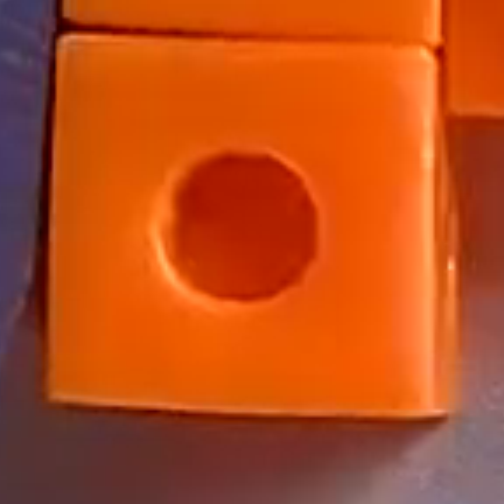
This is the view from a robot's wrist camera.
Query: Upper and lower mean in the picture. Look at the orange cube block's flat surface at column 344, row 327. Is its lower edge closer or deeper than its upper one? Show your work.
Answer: Normal (right, down, forward): [-0.09, 0.19, -0.98]
Result: Deeper
